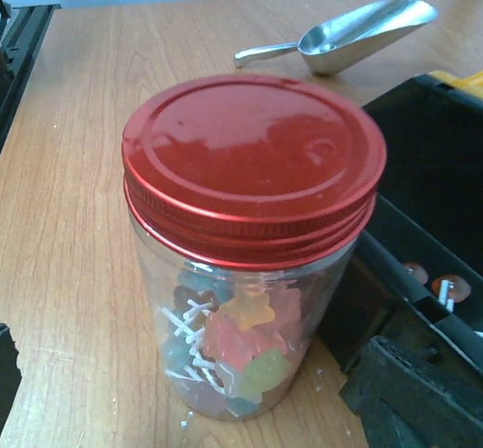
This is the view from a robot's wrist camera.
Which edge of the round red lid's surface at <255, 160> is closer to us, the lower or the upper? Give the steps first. Normal (right, down, forward): (0.08, -0.68, -0.73)
Result: Lower.
